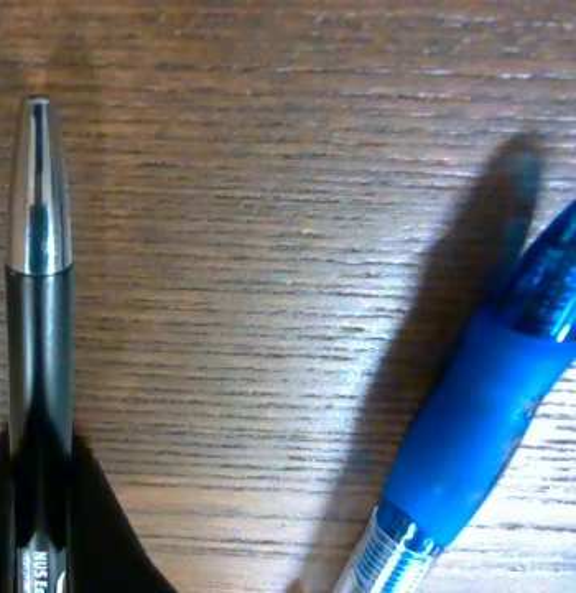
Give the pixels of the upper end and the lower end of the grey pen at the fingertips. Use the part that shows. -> (x=38, y=96) and (x=42, y=592)
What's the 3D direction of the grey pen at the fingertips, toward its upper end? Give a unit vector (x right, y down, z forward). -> x=0.15, y=-0.93, z=-0.35
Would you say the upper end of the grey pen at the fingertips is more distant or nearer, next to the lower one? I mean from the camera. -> nearer
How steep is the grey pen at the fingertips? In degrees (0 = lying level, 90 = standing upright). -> 7°
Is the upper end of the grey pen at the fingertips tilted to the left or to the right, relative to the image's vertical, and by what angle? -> 1° to the left
